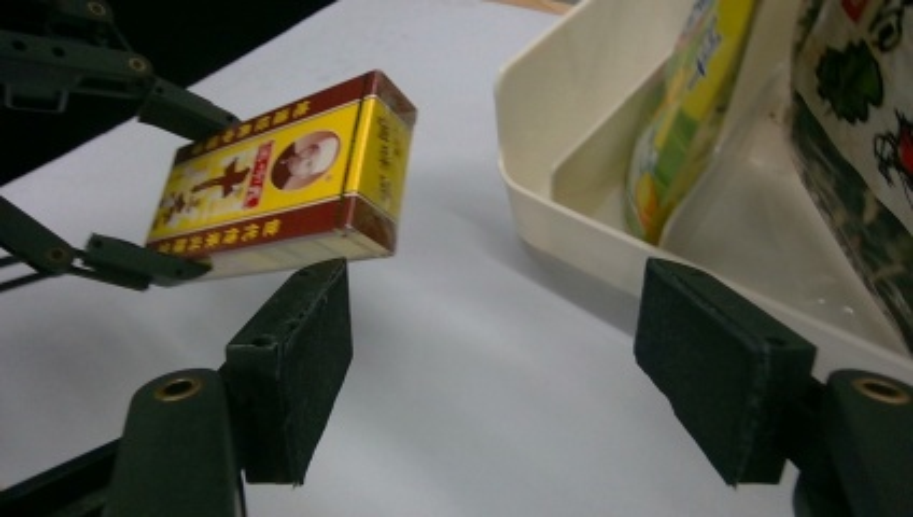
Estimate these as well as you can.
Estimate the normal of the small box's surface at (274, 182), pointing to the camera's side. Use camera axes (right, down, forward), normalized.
x=-0.50, y=-0.33, z=-0.80
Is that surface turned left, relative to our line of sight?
yes
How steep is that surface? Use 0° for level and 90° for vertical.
27 deg
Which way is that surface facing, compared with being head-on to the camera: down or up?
up
